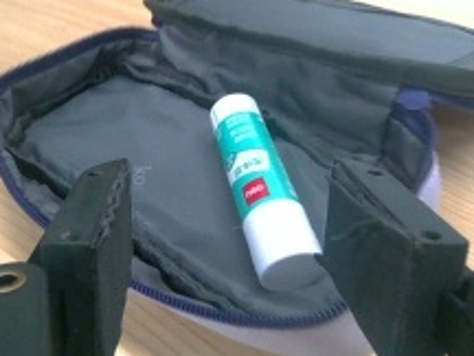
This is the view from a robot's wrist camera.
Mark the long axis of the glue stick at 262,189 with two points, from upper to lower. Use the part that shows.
227,95 and 297,287
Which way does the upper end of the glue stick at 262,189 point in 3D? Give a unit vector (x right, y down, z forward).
x=-0.23, y=-0.72, z=0.66
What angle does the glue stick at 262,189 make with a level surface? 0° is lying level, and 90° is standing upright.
1°
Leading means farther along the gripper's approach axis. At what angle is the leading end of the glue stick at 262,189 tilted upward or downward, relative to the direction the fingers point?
28° upward
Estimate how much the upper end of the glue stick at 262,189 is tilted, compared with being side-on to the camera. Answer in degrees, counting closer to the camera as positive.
-41
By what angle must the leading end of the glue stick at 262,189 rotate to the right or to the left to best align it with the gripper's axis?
turn it 11° to the right
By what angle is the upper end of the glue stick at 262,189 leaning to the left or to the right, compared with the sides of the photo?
20° to the left
